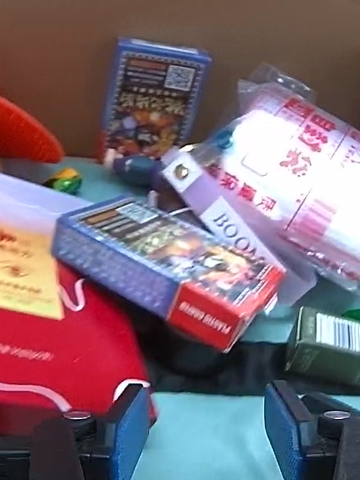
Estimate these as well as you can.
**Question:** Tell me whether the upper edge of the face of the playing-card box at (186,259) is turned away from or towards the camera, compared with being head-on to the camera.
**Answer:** away

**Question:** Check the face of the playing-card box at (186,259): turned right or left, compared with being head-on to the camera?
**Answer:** right

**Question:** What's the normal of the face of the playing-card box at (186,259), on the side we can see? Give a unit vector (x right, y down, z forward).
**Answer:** [0.31, -0.87, -0.39]

